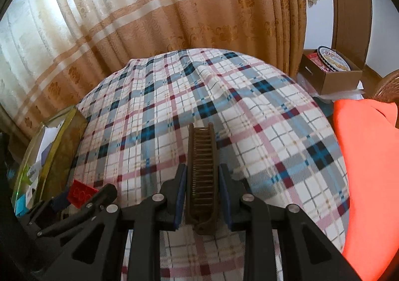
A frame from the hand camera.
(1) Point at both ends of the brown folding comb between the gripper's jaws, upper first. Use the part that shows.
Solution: column 203, row 124 and column 200, row 235
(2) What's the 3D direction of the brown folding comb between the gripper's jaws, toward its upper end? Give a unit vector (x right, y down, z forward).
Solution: (0.03, -0.81, 0.59)
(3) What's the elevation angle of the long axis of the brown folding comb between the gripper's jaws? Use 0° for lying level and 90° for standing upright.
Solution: 2°
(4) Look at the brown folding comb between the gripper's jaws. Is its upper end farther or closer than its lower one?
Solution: Farther
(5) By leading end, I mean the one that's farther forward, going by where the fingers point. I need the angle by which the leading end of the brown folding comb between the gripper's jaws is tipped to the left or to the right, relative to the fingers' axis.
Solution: 2° to the right
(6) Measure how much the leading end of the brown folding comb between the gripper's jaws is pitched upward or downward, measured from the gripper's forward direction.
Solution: 35° upward
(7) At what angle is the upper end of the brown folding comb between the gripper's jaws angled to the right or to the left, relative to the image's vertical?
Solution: 1° to the right
